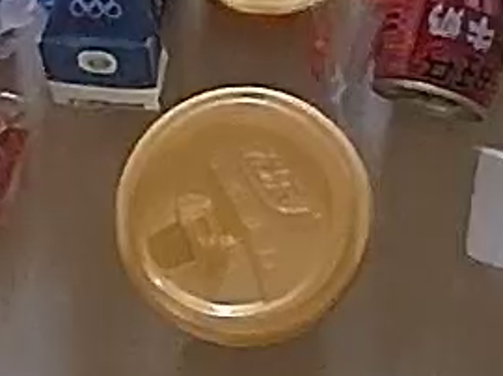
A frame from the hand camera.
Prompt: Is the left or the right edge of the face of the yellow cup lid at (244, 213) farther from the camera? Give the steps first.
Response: Normal (right, down, forward): x=-0.15, y=-0.06, z=-0.99
Result: The left edge.

